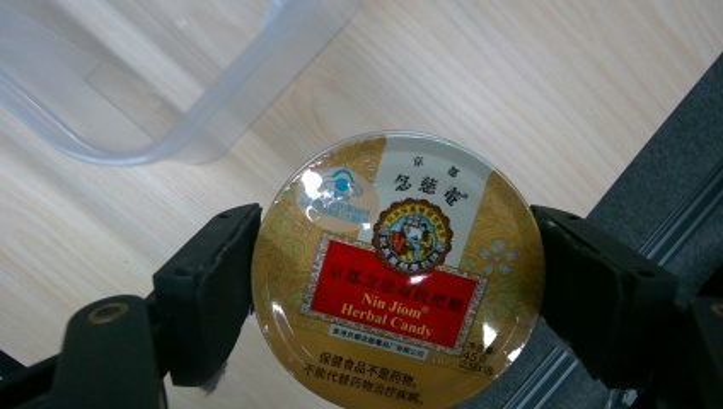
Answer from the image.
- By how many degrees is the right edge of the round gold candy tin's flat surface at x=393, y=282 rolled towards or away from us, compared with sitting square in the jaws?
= Away by 1 degree
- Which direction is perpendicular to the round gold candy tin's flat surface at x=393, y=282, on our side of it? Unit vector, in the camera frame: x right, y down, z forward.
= (0.02, 0.07, -1.00)
